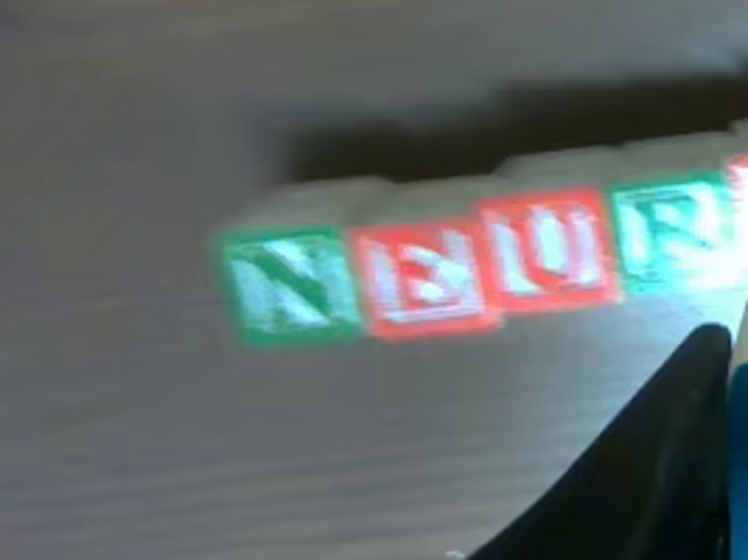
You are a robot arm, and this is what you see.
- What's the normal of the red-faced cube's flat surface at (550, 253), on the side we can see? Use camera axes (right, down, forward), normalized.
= x=-0.35, y=0.43, z=-0.83
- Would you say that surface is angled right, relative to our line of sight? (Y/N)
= N
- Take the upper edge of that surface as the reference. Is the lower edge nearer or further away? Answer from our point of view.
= Further away
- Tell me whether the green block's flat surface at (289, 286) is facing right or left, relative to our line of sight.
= Left
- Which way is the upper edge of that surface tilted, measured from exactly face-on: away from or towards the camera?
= Towards the camera
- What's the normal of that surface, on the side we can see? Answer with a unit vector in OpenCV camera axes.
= x=-0.37, y=0.42, z=-0.83
